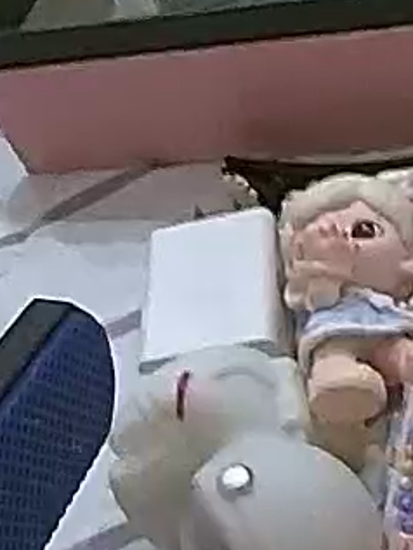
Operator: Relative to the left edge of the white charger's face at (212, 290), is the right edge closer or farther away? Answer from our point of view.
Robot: closer
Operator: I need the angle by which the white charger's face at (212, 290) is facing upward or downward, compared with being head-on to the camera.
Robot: up by 40°
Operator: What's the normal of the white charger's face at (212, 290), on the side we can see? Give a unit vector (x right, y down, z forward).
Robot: [-0.34, -0.62, -0.71]
